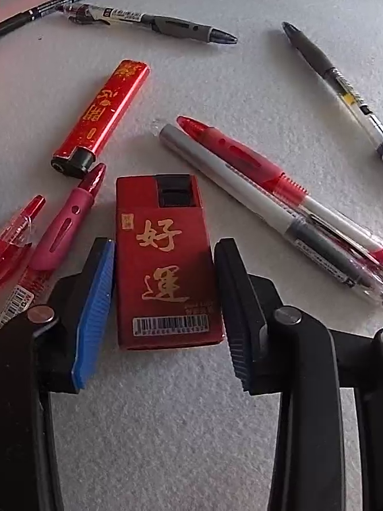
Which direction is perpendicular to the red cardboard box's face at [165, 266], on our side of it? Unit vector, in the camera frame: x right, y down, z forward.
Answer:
(0.10, -0.46, -0.88)
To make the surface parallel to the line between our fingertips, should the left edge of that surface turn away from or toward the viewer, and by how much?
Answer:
Turn it away from the viewer by 2°
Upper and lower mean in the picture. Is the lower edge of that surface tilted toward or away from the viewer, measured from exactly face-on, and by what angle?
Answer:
Toward by 25°
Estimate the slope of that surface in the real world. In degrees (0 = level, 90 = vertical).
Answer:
9°
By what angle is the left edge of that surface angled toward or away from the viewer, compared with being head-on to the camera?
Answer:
Toward by 2°
